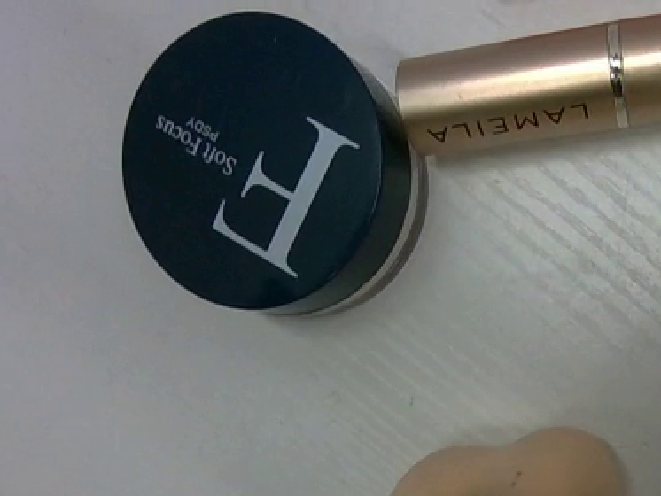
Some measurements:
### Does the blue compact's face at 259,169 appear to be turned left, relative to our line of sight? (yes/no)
yes

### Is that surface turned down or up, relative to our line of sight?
up

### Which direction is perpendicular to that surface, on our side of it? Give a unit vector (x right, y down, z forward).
x=-0.47, y=-0.10, z=-0.88

